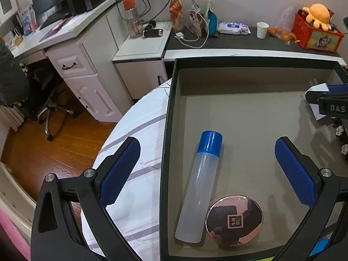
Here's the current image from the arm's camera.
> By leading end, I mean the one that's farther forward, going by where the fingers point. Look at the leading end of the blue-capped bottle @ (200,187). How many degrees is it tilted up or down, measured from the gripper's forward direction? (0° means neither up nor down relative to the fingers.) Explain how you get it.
Ends: upper (213,131); lower (186,242)
Axis, lower to upper (right, down, forward): (0.31, -0.89, 0.35)
Fingers: (0.17, -0.49, 0.86)
Result: 37 degrees up
